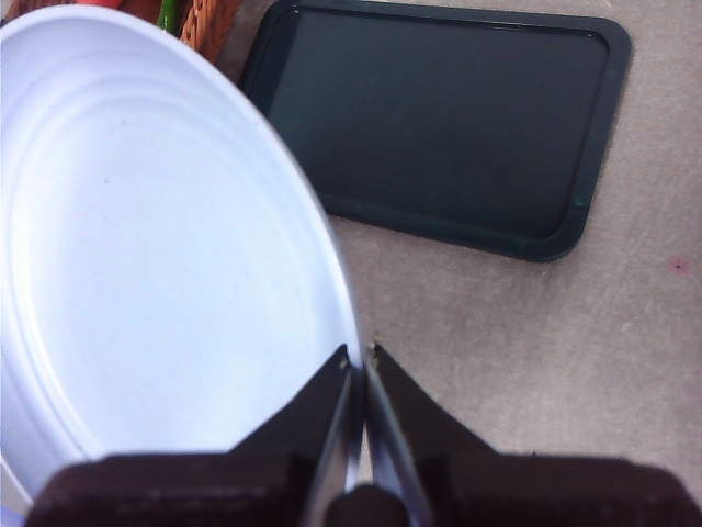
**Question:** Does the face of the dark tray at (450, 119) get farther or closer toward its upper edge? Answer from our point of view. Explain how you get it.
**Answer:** Normal (right, down, forward): [-0.30, -0.22, -0.93]
Result: farther

